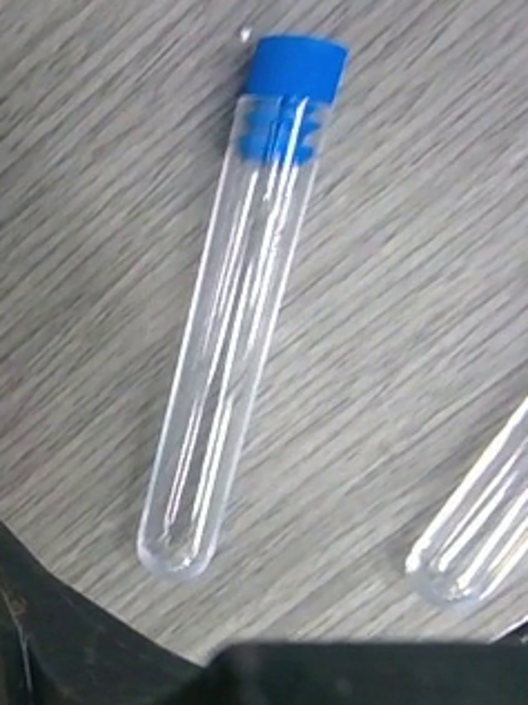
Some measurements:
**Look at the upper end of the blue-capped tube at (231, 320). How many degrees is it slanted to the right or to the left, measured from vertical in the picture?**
13° to the right

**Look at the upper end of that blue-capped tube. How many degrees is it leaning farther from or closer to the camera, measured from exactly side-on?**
7° closer to the camera

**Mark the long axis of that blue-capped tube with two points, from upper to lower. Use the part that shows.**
(297, 35) and (170, 578)

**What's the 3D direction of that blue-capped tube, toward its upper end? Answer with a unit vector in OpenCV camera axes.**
x=0.21, y=-0.97, z=-0.14

